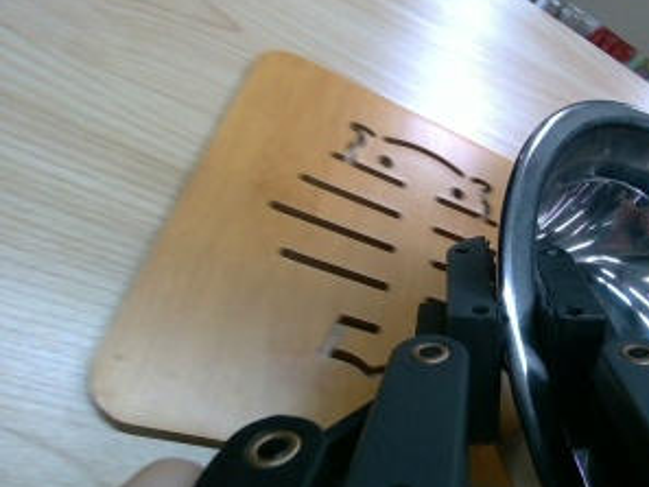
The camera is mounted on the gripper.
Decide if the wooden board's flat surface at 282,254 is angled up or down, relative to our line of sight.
up
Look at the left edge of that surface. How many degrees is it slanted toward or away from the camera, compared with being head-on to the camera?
toward by 14°
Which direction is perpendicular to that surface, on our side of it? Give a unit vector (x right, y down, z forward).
(0.28, -0.52, -0.80)
